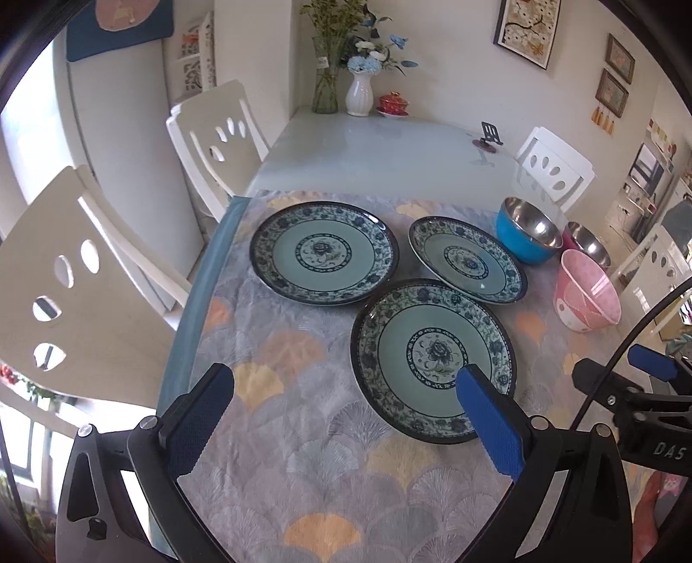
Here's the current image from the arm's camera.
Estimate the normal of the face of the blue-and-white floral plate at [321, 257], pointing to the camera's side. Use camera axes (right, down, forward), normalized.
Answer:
[0.10, -0.63, -0.77]
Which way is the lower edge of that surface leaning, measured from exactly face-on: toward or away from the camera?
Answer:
toward
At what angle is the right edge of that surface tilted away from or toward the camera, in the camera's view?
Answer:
2 degrees away
